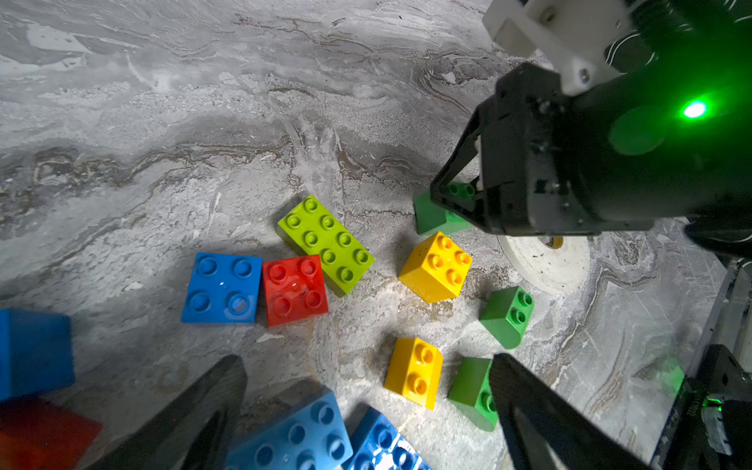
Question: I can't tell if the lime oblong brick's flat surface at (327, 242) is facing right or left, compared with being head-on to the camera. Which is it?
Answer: Right.

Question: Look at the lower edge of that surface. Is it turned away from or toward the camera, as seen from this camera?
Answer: Toward.

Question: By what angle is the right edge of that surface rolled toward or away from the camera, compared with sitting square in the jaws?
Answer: Away by 19°.

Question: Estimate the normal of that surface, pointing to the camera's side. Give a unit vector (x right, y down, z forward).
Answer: (0.34, -0.33, -0.88)

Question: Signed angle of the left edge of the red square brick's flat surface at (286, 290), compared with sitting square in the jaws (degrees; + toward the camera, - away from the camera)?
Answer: 24

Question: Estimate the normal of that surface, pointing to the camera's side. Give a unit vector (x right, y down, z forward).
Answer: (0.42, -0.31, -0.85)

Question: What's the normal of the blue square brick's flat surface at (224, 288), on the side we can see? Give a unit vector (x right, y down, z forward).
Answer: (0.39, -0.30, -0.87)

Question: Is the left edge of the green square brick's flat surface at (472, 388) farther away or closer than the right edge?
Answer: Farther away.

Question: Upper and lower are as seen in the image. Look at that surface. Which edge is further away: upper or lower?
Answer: Upper.

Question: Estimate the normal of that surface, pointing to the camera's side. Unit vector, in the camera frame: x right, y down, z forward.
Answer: (-0.75, -0.66, -0.07)

